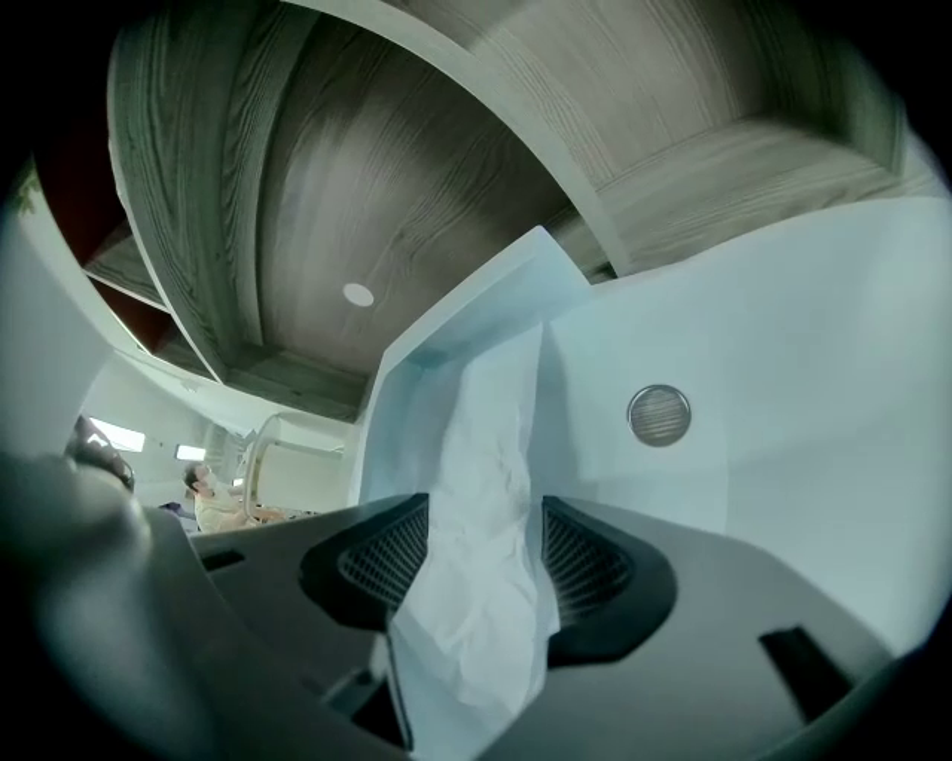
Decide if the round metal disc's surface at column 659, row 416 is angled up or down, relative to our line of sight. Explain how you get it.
Normal (right, down, forward): (-0.71, -0.31, -0.63)
Result: Up.

